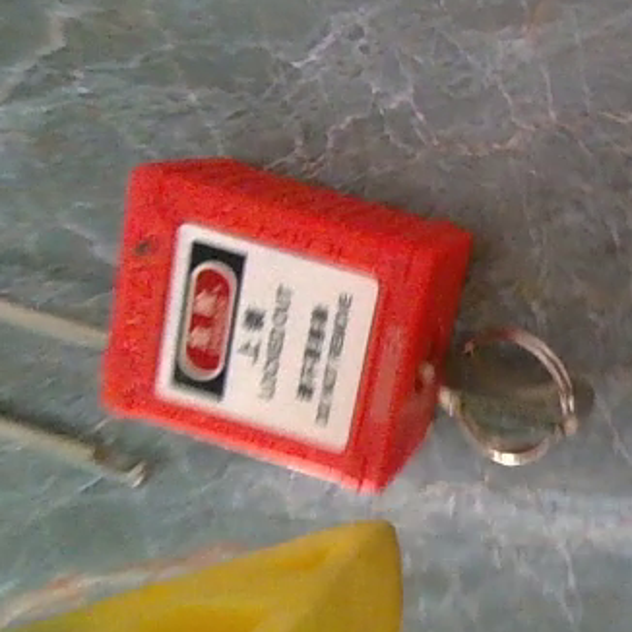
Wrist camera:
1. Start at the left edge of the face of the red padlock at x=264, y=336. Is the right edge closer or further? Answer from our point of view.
Closer.
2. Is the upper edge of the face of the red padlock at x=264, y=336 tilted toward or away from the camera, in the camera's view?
Toward the camera.
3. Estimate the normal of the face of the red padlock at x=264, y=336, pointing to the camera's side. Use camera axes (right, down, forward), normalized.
(-0.43, 0.24, -0.87)
